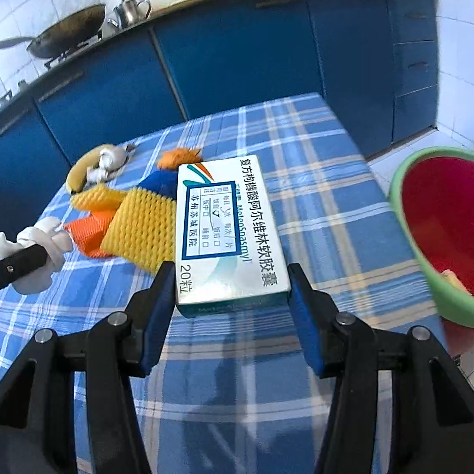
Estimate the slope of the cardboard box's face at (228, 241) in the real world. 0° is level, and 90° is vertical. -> 15°
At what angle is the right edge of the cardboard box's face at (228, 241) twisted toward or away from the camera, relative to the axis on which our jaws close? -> Toward by 5°
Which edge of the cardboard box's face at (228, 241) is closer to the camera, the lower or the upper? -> Lower
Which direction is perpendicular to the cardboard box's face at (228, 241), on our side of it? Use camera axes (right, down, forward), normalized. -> [-0.08, -0.52, -0.85]
